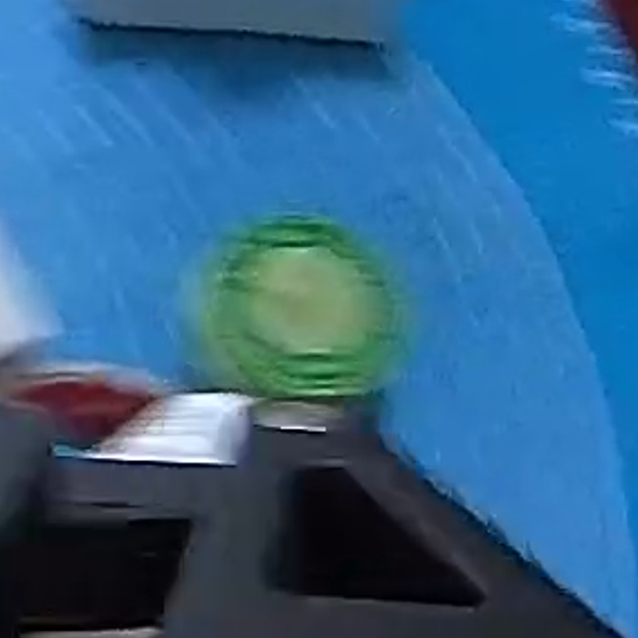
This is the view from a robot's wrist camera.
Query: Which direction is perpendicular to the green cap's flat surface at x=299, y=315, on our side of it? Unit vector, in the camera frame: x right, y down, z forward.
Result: (0.32, -0.59, -0.74)
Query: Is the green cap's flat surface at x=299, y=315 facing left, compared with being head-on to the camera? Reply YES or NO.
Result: NO
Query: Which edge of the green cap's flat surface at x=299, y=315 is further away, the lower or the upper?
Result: The upper edge.
